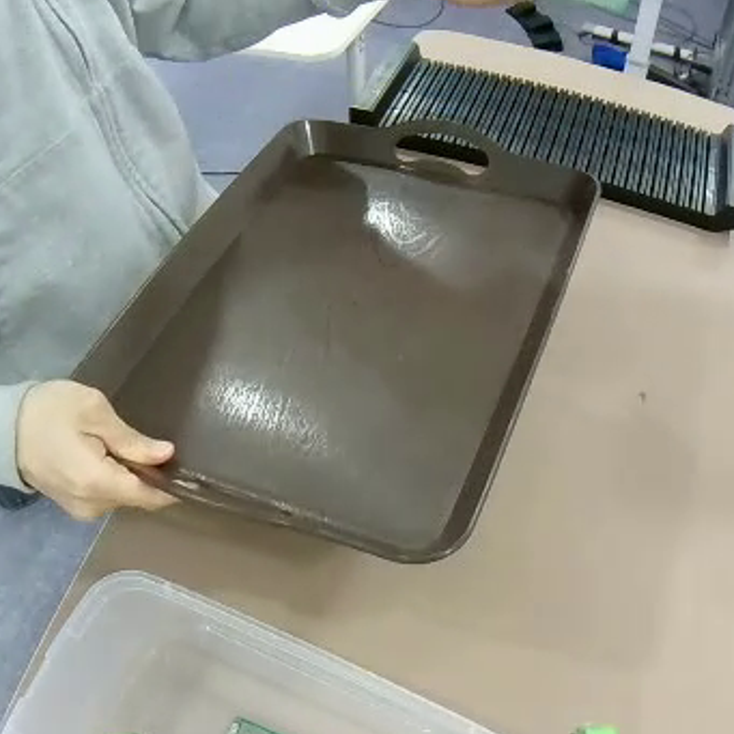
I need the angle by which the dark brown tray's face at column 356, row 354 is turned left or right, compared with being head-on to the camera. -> 10 degrees left
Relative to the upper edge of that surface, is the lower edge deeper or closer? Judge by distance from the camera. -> Closer
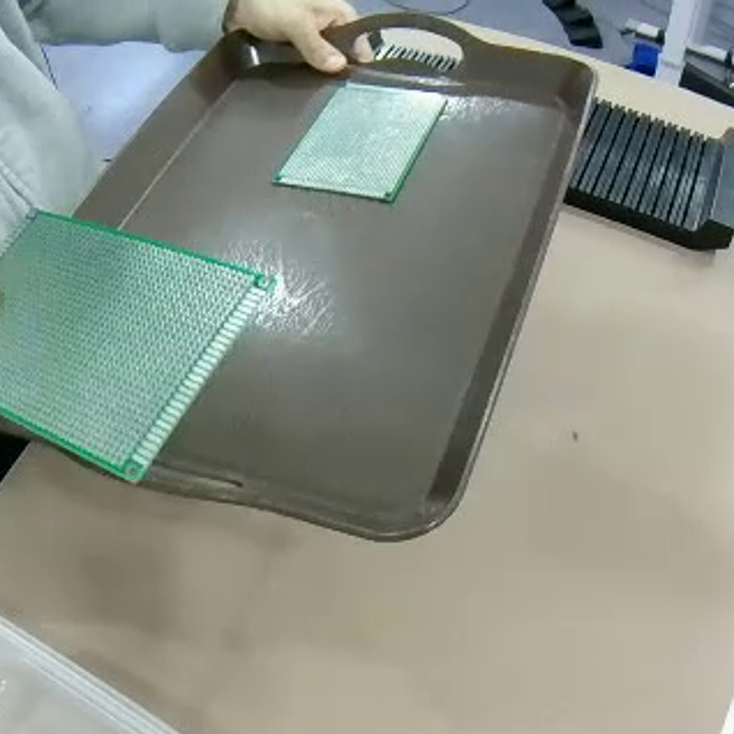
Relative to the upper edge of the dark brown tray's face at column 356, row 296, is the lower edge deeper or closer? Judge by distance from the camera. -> Closer
